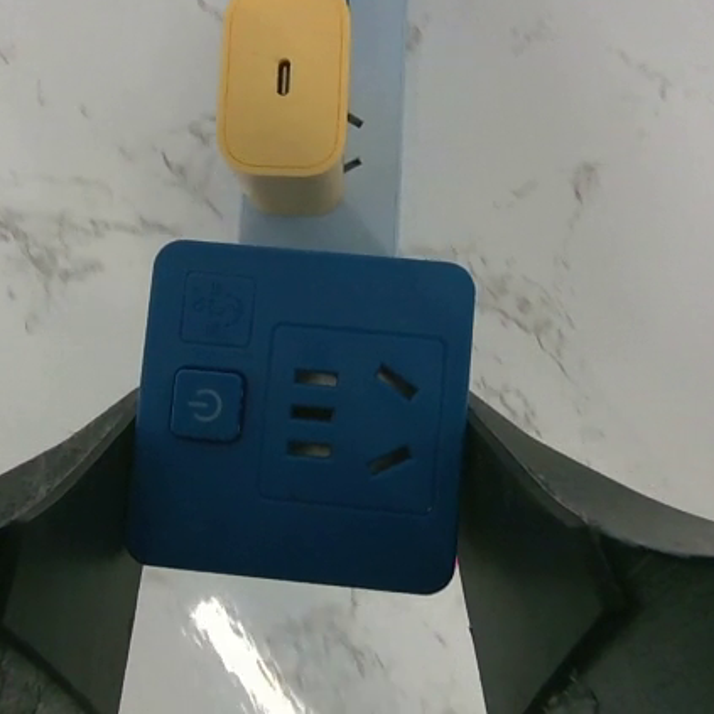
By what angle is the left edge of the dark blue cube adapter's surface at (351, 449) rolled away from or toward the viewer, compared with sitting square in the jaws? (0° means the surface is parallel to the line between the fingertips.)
3° away

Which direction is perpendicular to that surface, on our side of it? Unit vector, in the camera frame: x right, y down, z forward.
[0.02, -0.02, -1.00]

